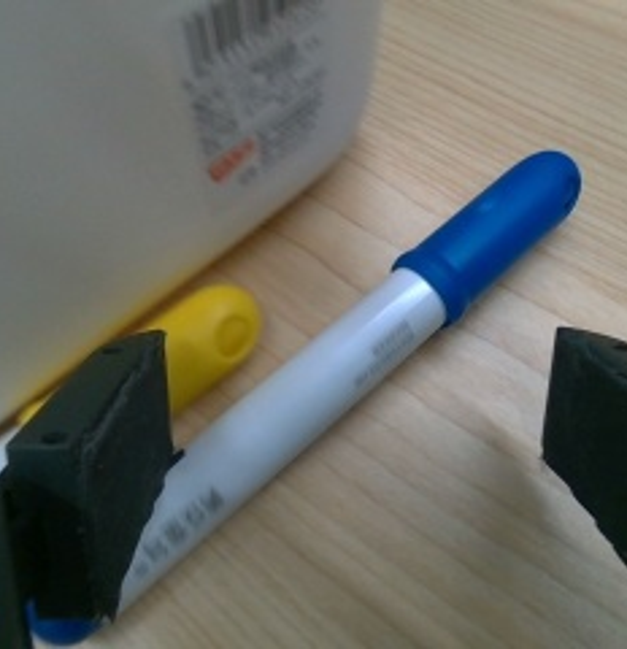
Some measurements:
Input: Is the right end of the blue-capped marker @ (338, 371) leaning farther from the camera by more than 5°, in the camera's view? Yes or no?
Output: yes
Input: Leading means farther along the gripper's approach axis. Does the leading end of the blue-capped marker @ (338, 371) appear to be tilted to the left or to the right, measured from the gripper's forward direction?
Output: right
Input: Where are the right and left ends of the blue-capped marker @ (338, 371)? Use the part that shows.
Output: (572, 161) and (99, 584)
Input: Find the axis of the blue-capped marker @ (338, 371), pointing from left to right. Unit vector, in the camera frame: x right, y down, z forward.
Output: x=0.73, y=-0.63, z=0.27
